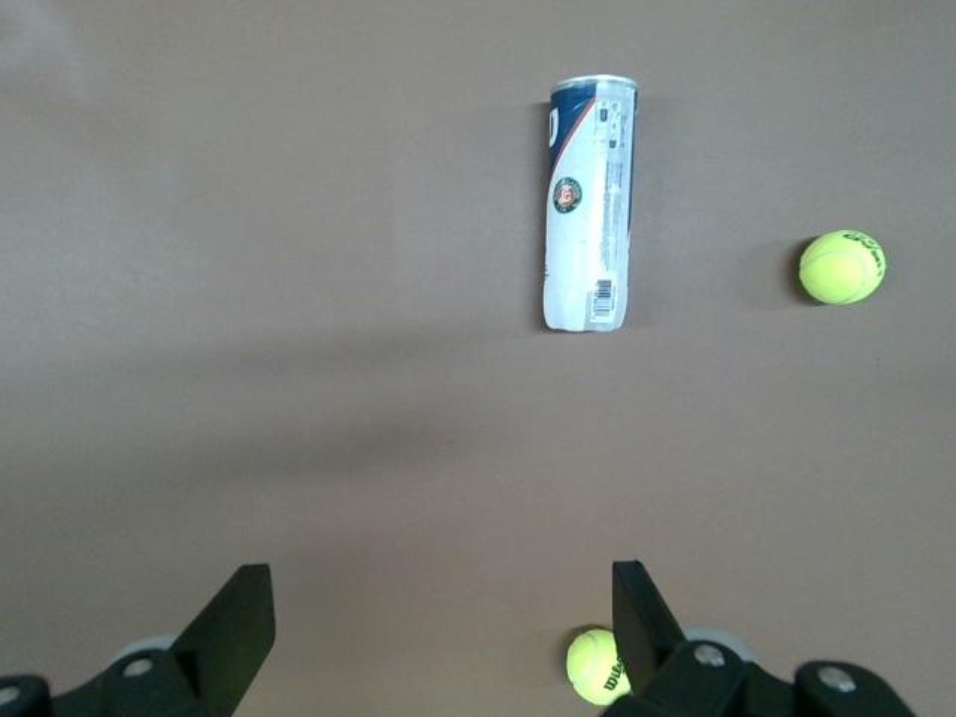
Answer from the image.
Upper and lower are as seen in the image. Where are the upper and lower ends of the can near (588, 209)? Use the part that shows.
(595, 75) and (581, 330)
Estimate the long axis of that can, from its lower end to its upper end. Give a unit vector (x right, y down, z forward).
(0.03, -0.98, -0.17)
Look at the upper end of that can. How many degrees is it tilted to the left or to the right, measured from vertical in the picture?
3 degrees right.
